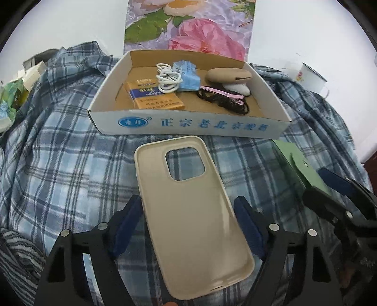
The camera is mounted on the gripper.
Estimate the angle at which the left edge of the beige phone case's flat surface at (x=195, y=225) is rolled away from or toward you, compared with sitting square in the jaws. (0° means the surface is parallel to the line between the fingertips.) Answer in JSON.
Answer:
{"direction": "toward", "degrees": 6}
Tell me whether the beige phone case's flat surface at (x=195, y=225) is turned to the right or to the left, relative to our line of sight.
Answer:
right
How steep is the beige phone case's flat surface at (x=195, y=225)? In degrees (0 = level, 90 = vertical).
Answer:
1°
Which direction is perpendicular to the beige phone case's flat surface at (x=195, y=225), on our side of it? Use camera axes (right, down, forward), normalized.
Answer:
[0.12, -0.58, -0.80]
